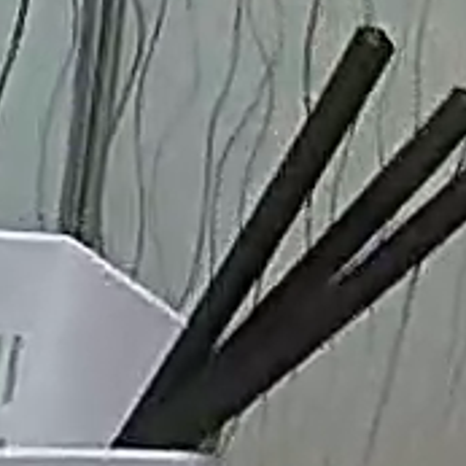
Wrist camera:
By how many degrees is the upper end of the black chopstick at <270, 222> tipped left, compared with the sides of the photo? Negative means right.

-31

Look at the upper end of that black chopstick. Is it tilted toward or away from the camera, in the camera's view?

toward

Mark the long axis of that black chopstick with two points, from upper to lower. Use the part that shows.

<382, 29> and <151, 413>

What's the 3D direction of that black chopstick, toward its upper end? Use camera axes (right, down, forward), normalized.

(0.48, -0.76, -0.44)

